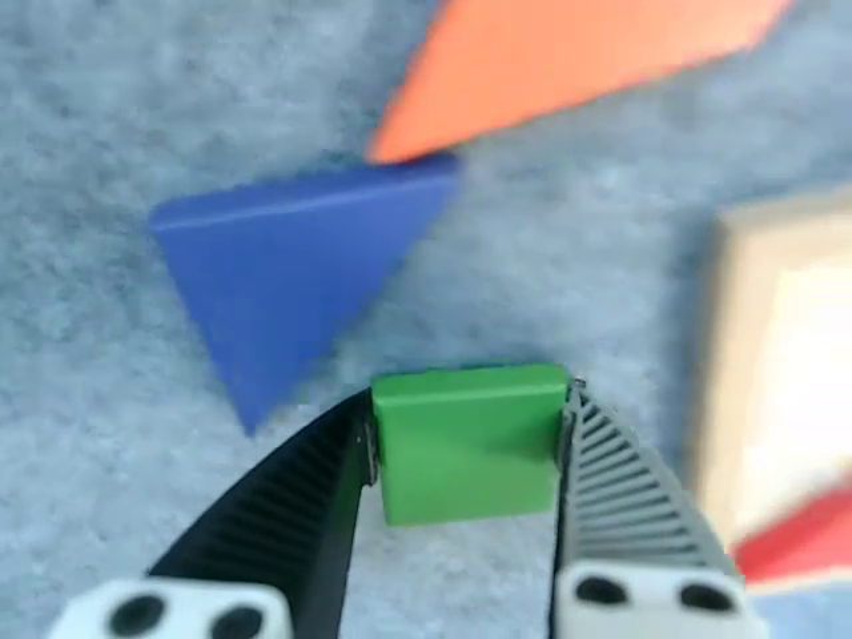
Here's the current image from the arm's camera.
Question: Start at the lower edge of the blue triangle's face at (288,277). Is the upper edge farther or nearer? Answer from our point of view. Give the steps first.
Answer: Normal (right, down, forward): [0.06, 0.60, -0.80]
Result: Nearer.

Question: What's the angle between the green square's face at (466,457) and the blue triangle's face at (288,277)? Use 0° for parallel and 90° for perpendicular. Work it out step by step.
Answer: Normal (right, down, forward): [0.07, 0.59, -0.81]
Other normal: [0.06, 0.60, -0.80]
Result: 1 degree.

